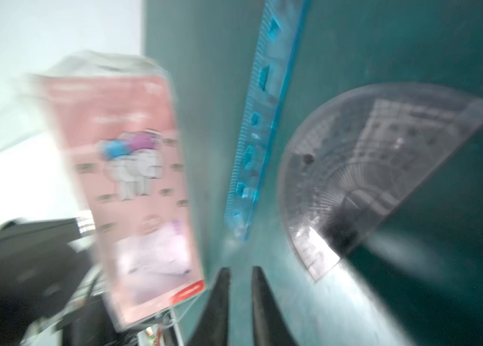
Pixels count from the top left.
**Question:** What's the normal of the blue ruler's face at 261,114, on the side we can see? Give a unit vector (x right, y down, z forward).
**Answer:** x=-0.79, y=0.05, z=-0.61

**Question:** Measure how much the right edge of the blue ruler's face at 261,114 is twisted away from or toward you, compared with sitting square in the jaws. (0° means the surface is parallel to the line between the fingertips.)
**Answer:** toward by 54°

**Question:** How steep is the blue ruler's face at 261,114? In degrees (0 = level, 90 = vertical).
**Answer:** 0°

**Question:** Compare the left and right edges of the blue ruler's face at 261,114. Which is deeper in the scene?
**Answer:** left

